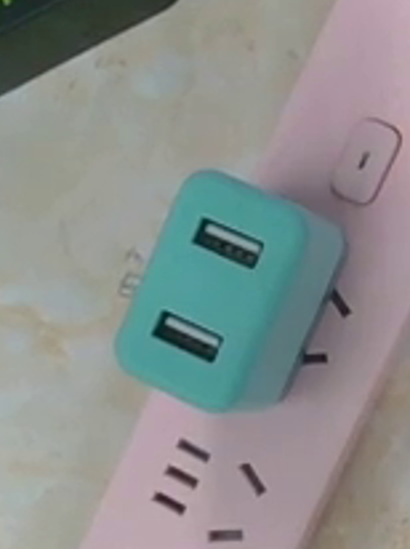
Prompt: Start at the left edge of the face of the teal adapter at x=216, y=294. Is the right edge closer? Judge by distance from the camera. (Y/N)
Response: Y

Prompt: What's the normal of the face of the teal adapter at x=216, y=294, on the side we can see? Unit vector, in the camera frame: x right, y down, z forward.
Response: x=-0.27, y=-0.07, z=-0.96

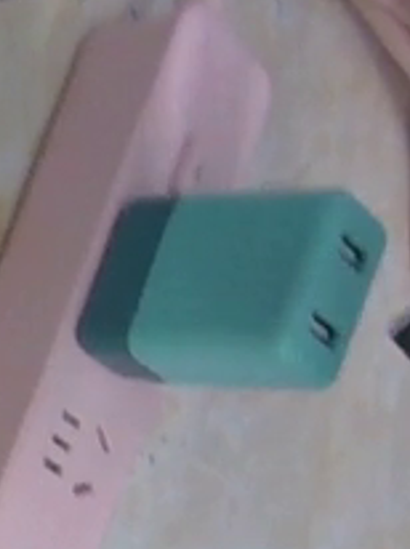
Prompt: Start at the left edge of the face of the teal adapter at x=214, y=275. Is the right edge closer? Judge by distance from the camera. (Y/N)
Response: Y

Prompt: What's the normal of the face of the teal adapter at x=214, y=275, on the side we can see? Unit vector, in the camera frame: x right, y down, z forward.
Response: x=-0.44, y=-0.43, z=-0.79

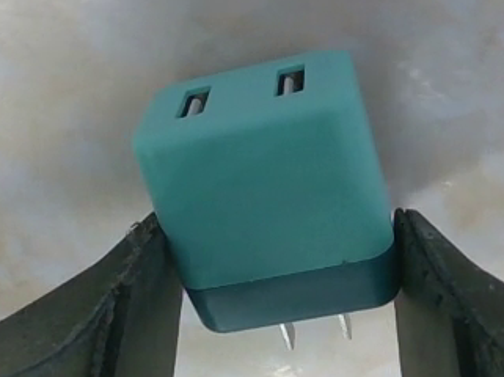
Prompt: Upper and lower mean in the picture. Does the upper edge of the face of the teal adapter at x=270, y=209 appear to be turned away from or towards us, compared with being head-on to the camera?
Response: Towards.

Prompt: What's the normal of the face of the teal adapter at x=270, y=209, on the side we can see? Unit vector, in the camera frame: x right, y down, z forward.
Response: x=-0.08, y=0.48, z=-0.87

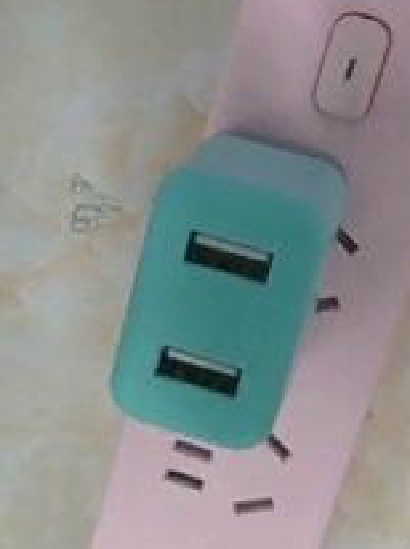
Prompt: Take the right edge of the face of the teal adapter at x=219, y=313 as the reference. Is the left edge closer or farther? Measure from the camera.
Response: Farther.

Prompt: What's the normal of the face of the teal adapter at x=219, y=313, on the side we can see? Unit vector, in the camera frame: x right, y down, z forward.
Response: x=-0.17, y=0.24, z=-0.96

